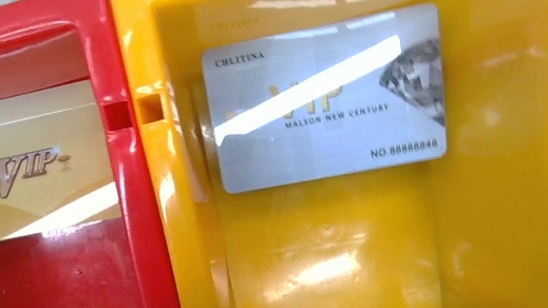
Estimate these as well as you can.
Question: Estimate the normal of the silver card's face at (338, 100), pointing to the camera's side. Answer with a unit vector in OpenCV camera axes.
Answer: [0.08, -0.01, -1.00]

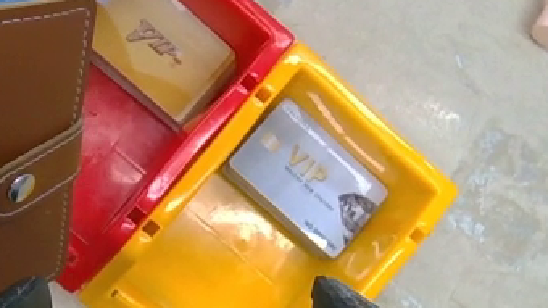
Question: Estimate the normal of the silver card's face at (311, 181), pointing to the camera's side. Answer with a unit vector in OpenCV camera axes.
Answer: [0.26, -0.08, -0.96]

